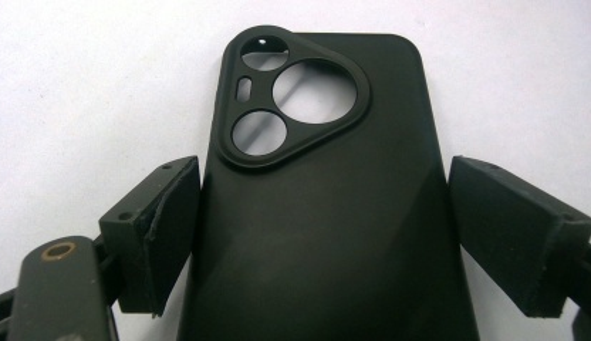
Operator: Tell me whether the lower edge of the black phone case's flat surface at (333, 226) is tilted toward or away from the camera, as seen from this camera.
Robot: toward
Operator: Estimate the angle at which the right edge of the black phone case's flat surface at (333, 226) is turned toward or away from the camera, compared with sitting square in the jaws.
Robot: 0 degrees
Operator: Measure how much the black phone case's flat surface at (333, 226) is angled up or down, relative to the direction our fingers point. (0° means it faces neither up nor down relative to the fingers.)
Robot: up by 42 degrees
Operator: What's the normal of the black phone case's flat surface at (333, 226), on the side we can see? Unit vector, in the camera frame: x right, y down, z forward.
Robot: x=0.01, y=-0.42, z=-0.91
